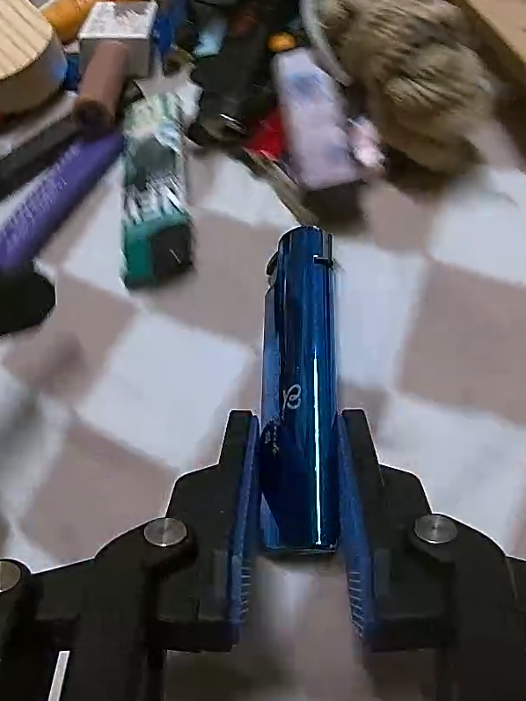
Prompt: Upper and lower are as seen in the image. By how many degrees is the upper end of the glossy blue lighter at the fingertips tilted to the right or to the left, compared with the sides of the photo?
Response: 2 degrees right

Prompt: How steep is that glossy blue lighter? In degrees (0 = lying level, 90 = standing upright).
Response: 5 degrees

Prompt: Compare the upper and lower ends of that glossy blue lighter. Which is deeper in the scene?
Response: Upper

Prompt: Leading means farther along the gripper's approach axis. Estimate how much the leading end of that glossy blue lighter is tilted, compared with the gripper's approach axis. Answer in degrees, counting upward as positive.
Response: 41

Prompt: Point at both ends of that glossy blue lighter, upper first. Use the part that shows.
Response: [304, 225] and [293, 558]

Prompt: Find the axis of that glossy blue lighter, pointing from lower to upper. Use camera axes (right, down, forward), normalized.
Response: (0.06, -0.88, 0.46)

